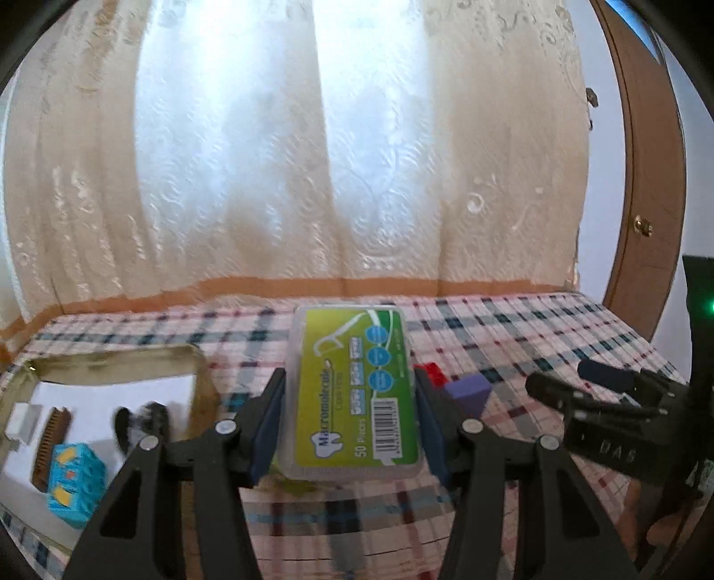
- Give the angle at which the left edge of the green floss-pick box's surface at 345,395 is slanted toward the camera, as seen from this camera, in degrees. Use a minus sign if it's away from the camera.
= 3
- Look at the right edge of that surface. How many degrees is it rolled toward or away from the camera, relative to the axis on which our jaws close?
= 3 deg away from the camera.
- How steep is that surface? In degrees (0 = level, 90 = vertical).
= 22 deg.
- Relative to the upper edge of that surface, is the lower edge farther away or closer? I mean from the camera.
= Closer.
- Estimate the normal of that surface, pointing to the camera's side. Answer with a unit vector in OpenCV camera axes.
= [0.08, -0.68, -0.73]
